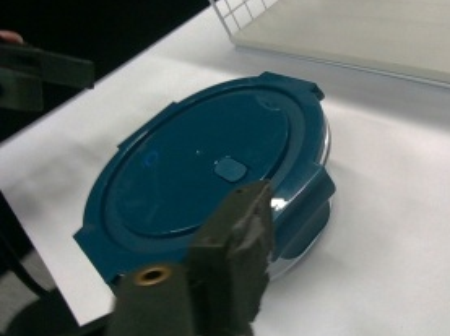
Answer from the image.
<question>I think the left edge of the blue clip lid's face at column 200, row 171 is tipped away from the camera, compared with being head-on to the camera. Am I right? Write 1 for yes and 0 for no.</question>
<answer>1</answer>
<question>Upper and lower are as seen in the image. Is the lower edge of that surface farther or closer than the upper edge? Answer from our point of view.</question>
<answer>closer</answer>
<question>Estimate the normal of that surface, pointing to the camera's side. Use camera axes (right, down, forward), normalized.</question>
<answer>[-0.49, -0.64, -0.60]</answer>
